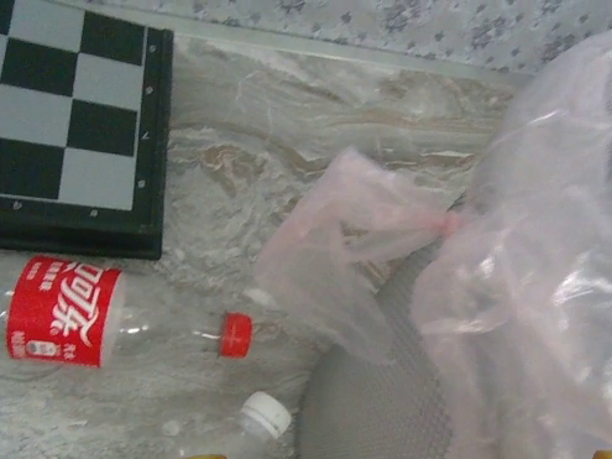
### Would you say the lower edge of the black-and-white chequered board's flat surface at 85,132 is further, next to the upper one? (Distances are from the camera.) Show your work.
Normal (right, down, forward): [0.26, -0.45, -0.86]
Result: No.

